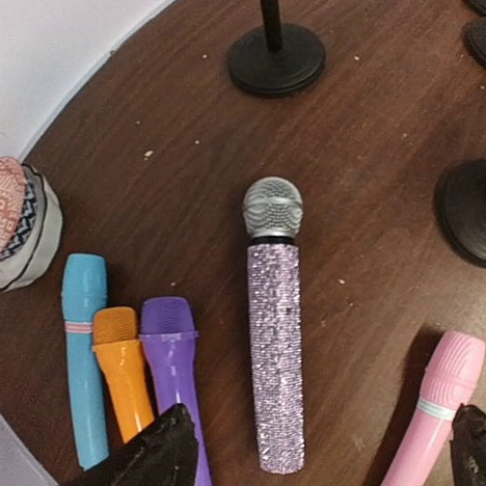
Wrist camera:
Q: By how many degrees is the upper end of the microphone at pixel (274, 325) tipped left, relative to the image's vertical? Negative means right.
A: 2
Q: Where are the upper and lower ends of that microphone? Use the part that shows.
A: (272, 178) and (281, 473)
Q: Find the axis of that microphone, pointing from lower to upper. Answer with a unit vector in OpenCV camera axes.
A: [0.01, -0.98, 0.18]
